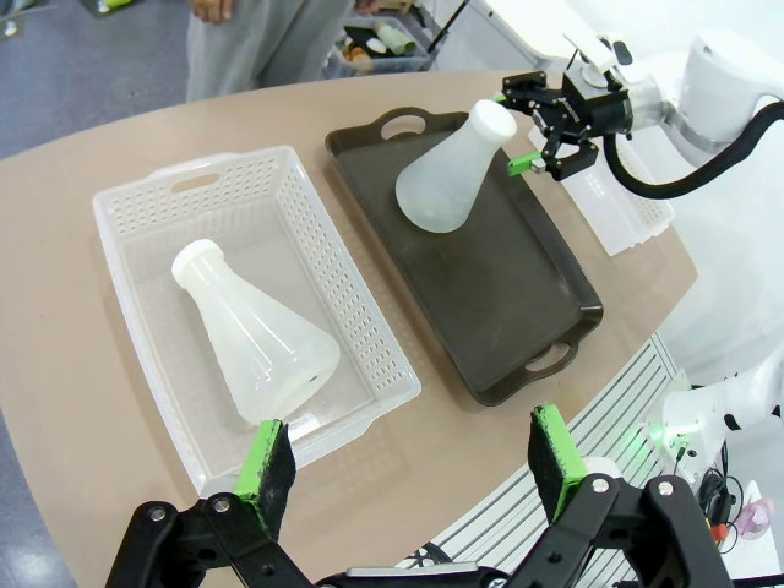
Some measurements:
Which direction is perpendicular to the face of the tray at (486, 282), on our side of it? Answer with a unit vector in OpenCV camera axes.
x=0.37, y=-0.39, z=-0.84
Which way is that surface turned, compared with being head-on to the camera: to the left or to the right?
right
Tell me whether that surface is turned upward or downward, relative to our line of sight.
up
